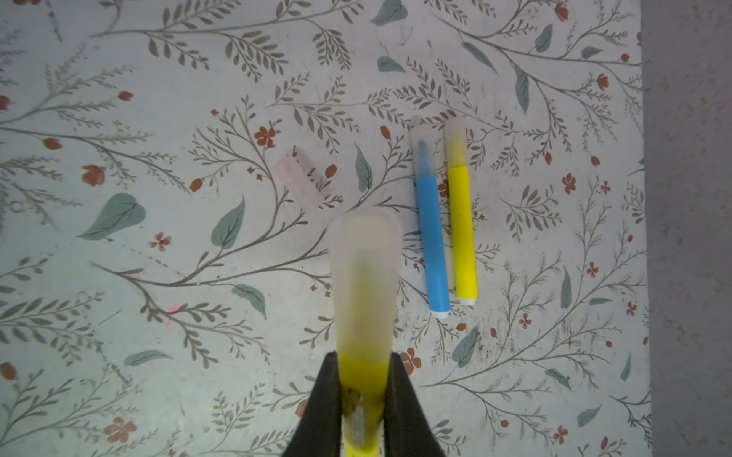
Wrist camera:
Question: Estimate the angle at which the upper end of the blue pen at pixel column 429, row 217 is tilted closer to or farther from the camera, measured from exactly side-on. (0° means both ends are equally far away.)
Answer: farther by 5°

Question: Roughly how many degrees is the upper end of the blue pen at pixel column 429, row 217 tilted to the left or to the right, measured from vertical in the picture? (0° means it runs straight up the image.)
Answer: left by 6°

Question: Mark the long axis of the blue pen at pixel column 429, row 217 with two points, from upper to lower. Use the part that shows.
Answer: column 418, row 117 and column 440, row 318

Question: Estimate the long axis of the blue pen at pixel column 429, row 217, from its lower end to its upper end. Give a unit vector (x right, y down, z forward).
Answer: (-0.09, -0.99, 0.07)

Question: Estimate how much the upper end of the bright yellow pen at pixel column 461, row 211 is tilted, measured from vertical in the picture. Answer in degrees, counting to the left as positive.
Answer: 5

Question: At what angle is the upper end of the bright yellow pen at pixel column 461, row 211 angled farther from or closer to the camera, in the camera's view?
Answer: farther by 3°

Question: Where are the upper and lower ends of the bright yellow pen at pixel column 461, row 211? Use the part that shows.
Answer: column 453, row 118 and column 469, row 305

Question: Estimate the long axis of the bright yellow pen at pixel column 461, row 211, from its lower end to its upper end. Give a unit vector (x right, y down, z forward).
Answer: (-0.07, -1.00, 0.02)

